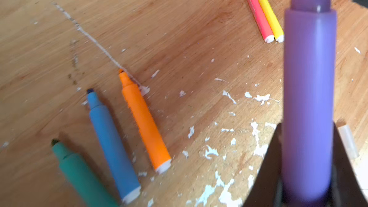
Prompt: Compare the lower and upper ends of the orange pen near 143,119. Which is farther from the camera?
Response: The upper end

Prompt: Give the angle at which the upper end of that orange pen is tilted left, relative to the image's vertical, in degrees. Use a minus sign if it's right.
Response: 24

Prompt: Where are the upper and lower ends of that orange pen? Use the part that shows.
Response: 121,69 and 166,170

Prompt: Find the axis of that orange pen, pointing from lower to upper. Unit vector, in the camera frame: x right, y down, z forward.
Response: x=-0.48, y=-0.83, z=0.27

